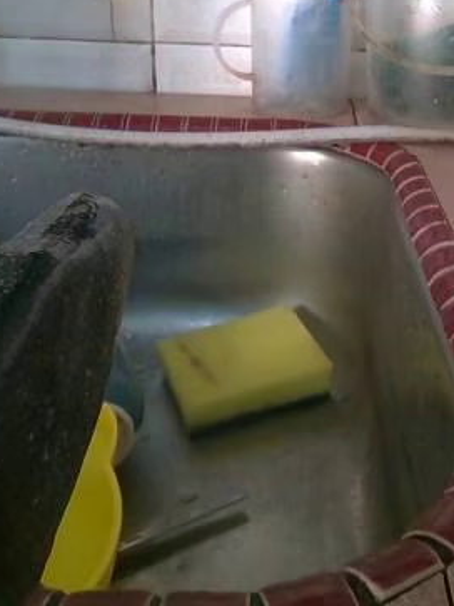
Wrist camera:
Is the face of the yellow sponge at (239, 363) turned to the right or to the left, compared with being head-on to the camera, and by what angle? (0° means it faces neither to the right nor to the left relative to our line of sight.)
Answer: 5° to the left
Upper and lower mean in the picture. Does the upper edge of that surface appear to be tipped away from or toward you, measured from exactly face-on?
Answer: away from me
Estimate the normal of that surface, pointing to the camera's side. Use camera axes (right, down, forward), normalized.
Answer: [-0.07, -0.75, -0.65]
